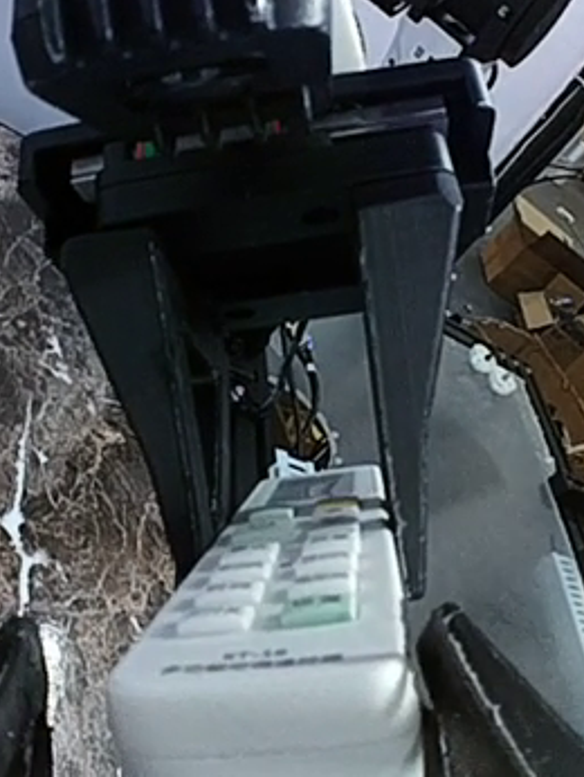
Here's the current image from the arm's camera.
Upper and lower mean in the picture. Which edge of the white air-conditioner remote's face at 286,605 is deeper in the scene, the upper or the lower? upper
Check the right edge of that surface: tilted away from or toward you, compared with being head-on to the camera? toward
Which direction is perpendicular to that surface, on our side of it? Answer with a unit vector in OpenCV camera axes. x=-0.16, y=-0.98, z=-0.09
